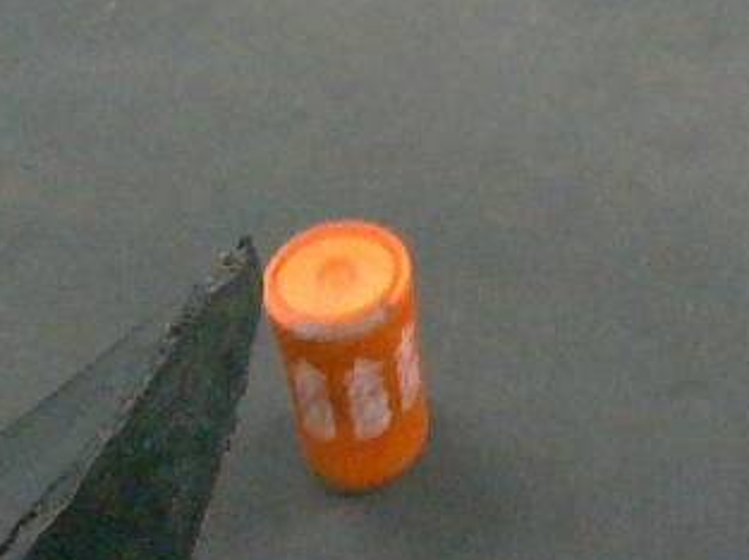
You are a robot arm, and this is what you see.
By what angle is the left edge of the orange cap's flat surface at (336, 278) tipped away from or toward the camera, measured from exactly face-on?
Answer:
9 degrees away
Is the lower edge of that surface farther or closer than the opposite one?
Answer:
Closer
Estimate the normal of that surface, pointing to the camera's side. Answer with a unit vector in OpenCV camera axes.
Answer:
(-0.09, -0.69, -0.72)
